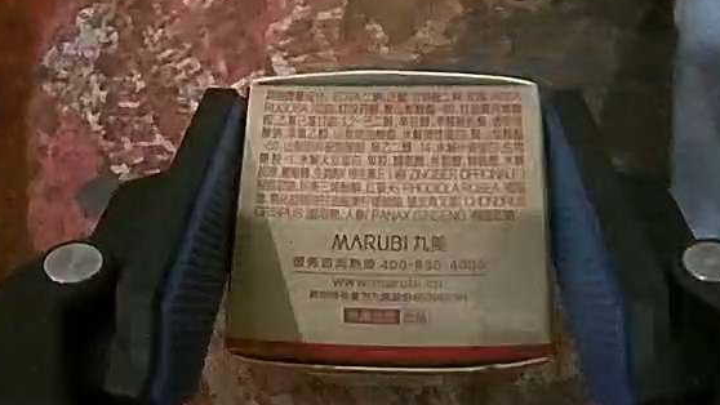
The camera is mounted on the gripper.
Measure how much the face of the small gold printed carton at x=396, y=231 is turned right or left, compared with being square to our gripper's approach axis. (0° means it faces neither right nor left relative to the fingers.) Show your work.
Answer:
Normal (right, down, forward): [-0.06, -0.12, -0.99]
Fingers: [0.03, -0.60, 0.80]
Result: left by 3°
